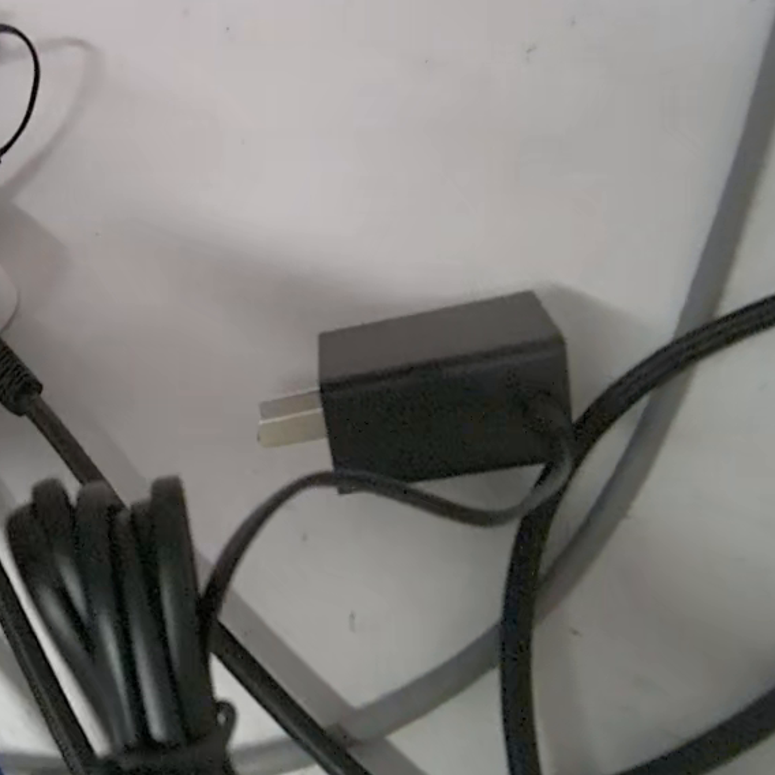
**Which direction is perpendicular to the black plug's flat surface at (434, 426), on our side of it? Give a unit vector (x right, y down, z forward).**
[0.07, 0.49, -0.87]

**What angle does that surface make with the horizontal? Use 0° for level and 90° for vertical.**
59 degrees.

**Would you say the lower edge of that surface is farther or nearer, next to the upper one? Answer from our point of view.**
Farther.

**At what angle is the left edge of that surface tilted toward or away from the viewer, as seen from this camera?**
Toward by 7 degrees.

